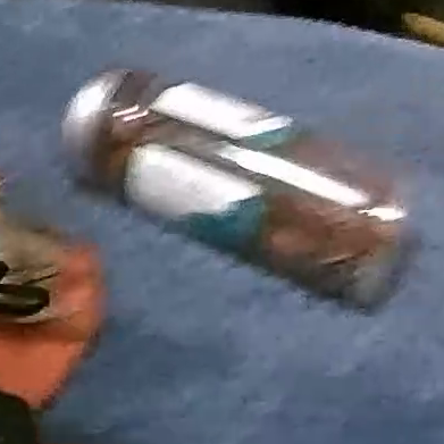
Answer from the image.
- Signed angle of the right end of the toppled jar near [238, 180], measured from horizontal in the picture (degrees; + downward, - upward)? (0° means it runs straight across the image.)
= 25
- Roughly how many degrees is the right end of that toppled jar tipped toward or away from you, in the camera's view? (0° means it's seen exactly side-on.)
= 10 deg toward
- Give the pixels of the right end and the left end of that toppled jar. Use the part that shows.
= [403, 260] and [68, 105]
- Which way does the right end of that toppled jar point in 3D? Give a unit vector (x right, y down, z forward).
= (0.89, 0.42, -0.17)
